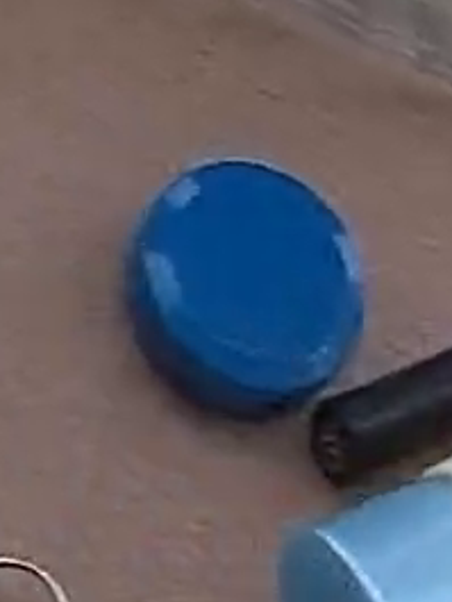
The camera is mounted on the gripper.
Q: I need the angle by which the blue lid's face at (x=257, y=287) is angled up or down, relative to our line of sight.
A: 31° up
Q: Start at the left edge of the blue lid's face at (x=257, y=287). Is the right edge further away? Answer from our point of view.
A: yes
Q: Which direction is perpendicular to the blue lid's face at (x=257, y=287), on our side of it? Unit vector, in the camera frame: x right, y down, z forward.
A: (0.37, -0.46, -0.81)
